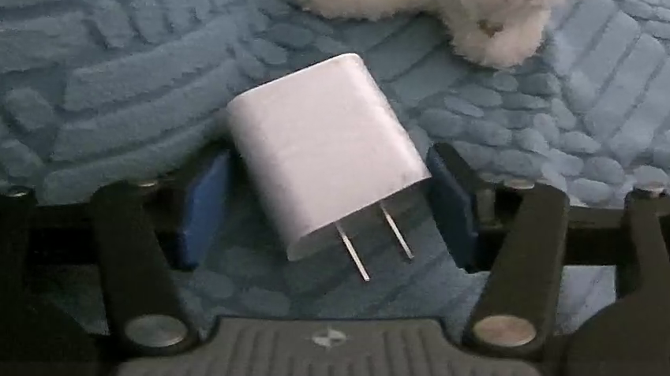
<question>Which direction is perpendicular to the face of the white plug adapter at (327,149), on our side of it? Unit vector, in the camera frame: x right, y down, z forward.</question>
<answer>[0.06, -0.27, -0.96]</answer>
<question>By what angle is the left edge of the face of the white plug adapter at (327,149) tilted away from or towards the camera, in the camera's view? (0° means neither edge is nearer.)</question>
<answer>towards by 3 deg</answer>
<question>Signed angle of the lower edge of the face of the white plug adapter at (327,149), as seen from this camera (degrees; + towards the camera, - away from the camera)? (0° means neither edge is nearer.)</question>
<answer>19</answer>
